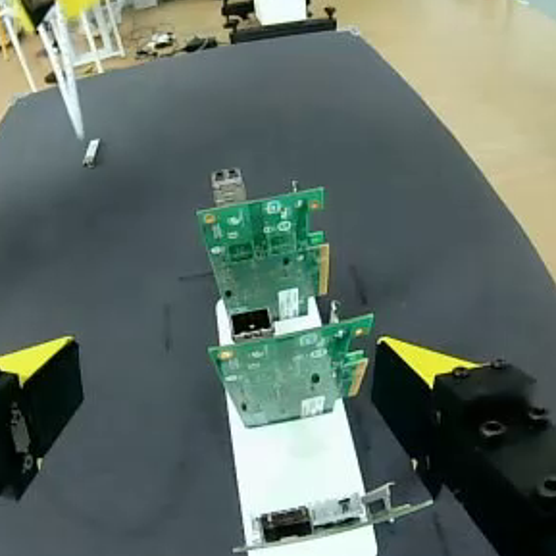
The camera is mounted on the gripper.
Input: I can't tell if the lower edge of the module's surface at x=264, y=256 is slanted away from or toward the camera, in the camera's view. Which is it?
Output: Away.
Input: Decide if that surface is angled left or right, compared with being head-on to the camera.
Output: Right.
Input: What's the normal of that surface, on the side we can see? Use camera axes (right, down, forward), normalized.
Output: x=0.21, y=0.78, z=-0.60
